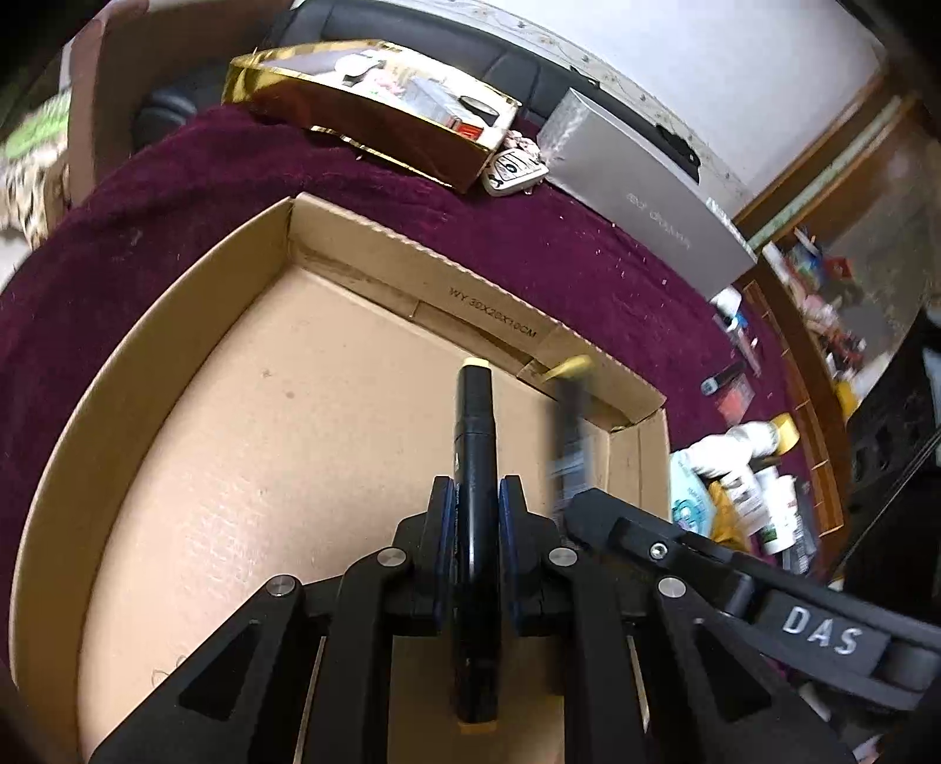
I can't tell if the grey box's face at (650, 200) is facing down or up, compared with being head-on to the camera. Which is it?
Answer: down
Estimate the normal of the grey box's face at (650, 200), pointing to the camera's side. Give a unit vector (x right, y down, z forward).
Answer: (-0.16, 0.80, -0.57)
